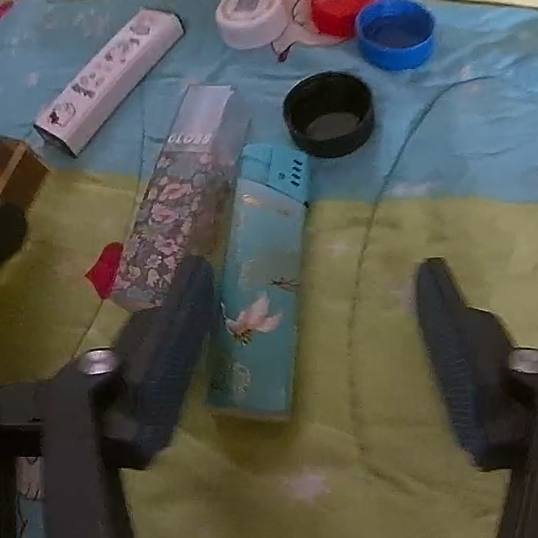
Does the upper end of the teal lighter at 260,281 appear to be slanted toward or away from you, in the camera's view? Away.
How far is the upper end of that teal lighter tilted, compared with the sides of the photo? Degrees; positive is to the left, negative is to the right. -6
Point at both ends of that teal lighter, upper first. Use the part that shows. 276,145 and 247,416
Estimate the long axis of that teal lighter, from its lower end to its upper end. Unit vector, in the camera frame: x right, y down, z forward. [0.10, -0.94, 0.34]
